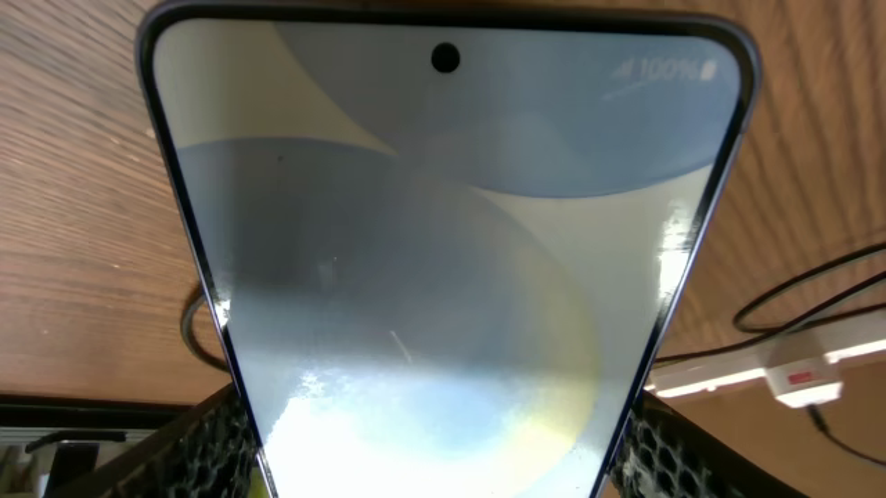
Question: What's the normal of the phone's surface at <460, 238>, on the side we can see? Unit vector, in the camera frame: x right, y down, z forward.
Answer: [-0.07, 0.49, -0.87]

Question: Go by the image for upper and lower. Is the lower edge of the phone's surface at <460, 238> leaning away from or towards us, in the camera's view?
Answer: Away from us

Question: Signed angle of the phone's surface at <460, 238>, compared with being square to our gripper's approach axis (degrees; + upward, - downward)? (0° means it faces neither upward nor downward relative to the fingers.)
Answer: -3

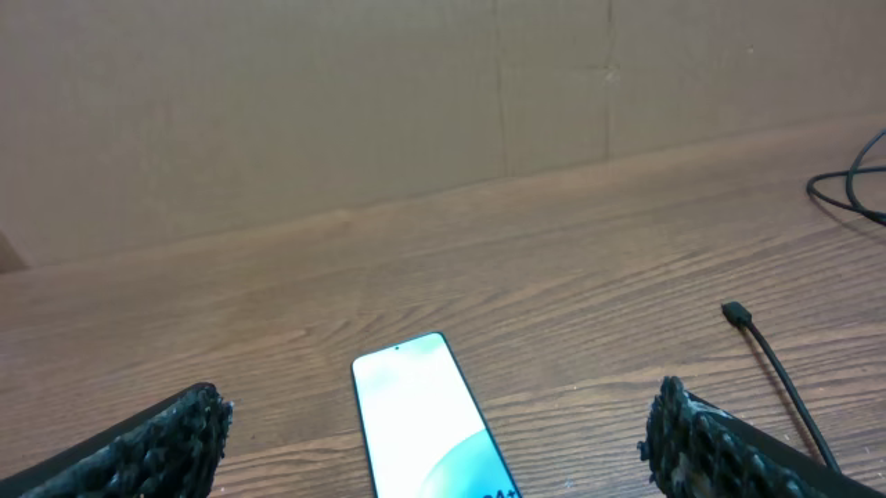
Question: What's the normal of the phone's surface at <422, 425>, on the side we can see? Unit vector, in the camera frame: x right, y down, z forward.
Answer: [-0.16, -0.85, -0.50]

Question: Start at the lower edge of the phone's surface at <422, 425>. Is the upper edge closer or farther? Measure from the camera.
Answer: Farther

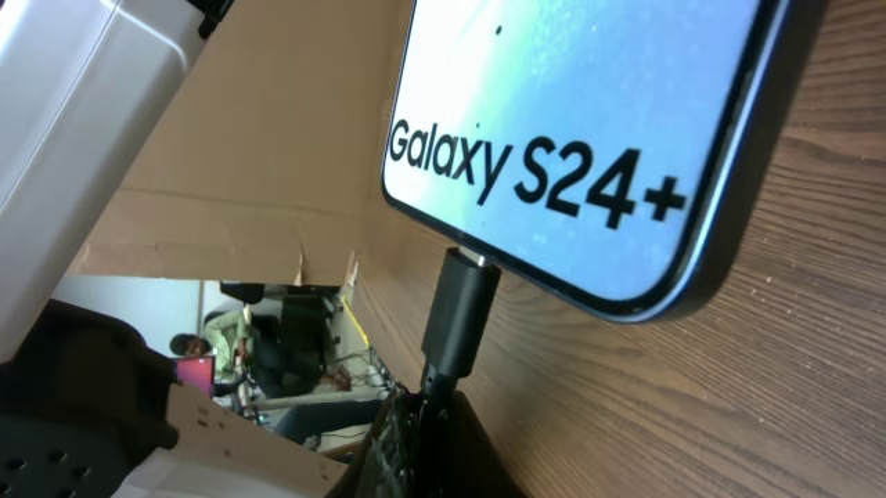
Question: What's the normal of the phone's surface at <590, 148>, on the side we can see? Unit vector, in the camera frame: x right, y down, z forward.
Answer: [-0.81, -0.11, -0.57]

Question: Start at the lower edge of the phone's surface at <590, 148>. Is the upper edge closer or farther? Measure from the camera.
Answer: Farther

